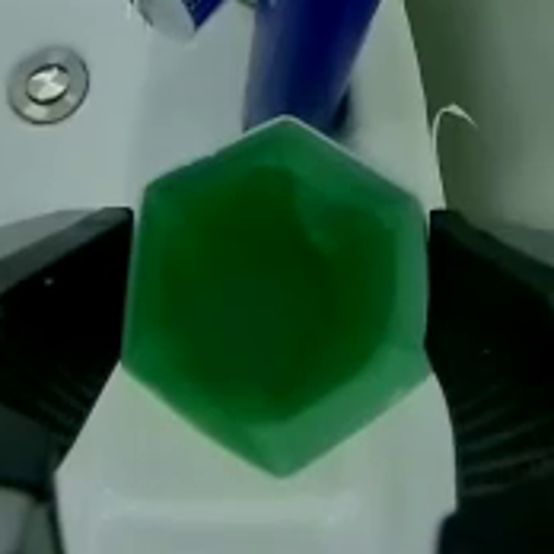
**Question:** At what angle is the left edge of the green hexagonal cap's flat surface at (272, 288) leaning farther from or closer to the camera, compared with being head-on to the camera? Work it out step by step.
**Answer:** Normal (right, down, forward): x=-0.02, y=0.22, z=-0.98
Result: farther from the camera by 2°

